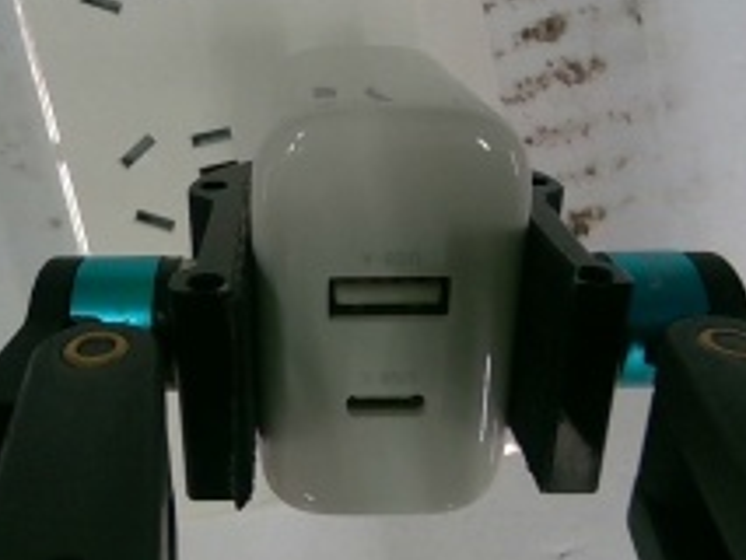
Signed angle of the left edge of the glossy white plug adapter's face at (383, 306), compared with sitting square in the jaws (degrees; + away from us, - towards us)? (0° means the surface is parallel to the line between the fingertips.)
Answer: 0
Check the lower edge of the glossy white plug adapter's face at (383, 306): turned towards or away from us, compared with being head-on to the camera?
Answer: Away from us
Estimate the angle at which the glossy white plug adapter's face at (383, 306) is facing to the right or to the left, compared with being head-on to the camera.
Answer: To the right by 7°
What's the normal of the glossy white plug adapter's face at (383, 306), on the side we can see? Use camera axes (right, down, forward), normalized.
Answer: [0.10, 0.34, -0.93]
